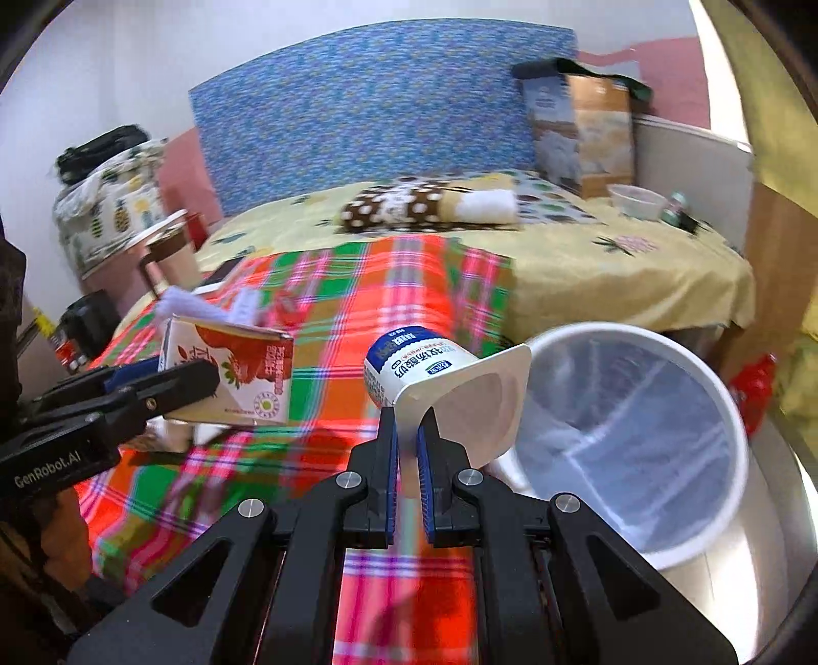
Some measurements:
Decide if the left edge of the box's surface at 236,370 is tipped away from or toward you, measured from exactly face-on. toward
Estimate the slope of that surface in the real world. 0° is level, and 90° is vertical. 67°
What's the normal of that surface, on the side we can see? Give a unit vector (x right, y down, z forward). (0.78, -0.12, -0.62)
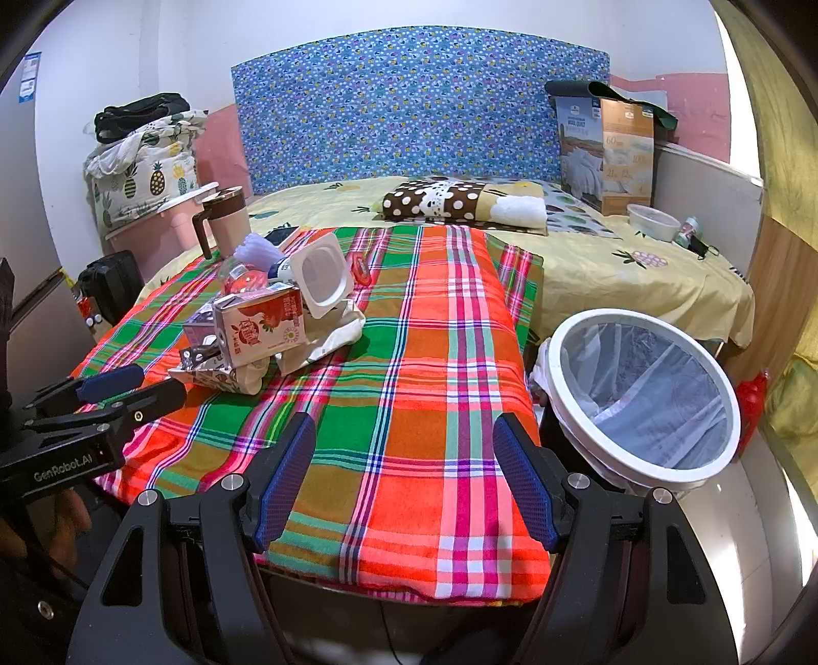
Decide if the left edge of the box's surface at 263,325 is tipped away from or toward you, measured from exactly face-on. toward
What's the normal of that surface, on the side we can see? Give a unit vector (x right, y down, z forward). (0.73, 0.23, -0.64)
